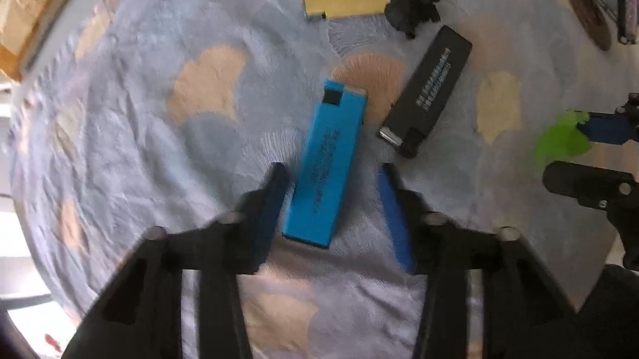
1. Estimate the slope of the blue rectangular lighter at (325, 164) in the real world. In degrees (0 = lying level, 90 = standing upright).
0°.
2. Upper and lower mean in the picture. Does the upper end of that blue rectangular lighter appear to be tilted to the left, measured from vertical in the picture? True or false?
False.
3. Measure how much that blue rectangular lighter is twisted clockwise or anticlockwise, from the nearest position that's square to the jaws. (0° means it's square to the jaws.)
16° clockwise.
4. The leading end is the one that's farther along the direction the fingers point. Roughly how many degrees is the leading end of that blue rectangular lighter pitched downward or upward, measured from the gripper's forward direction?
58° upward.
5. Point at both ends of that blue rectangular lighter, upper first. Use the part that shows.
(345, 84) and (305, 243)
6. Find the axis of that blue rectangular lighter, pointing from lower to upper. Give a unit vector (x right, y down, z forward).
(0.24, -0.97, -0.01)
